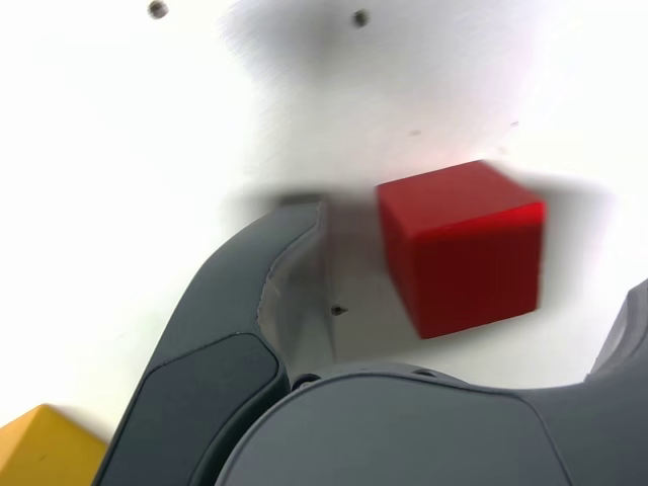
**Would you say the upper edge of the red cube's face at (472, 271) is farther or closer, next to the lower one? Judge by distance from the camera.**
Closer

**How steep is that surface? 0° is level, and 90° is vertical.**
2°

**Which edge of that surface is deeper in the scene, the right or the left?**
Right

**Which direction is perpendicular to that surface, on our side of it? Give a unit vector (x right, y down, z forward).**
[0.11, 0.43, -0.90]

